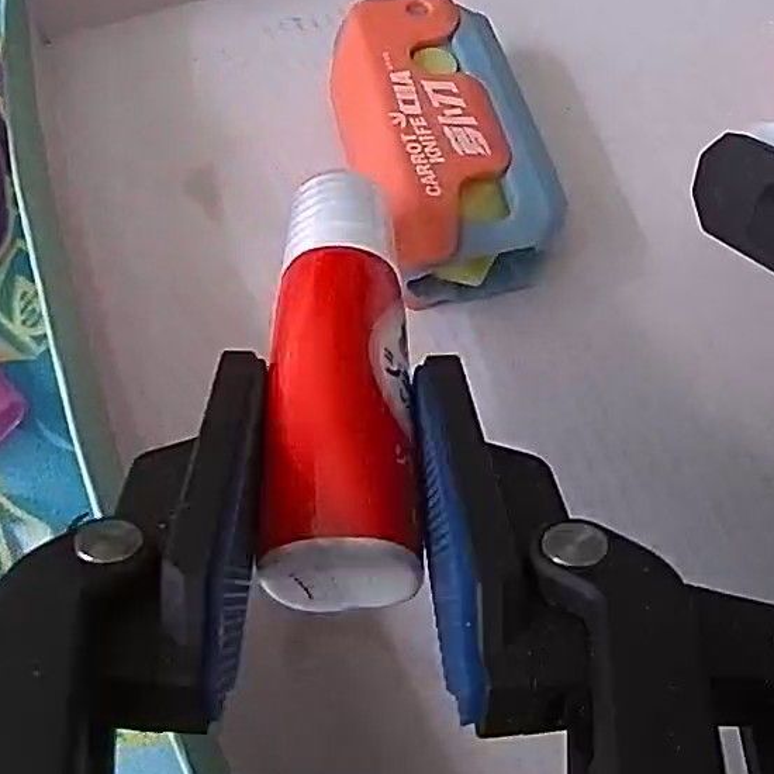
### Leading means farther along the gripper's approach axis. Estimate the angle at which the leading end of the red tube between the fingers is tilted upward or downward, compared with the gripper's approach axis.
Up by 24°

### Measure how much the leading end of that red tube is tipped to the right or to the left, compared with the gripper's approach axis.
0°

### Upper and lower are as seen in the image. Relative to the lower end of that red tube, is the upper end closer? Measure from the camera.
No

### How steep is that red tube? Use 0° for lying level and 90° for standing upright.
15°

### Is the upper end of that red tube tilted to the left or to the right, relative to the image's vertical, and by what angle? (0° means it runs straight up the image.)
Left by 1°

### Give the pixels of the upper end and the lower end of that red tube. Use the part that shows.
333,169 and 338,612

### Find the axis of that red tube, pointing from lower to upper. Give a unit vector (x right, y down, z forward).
[-0.05, -0.82, 0.57]

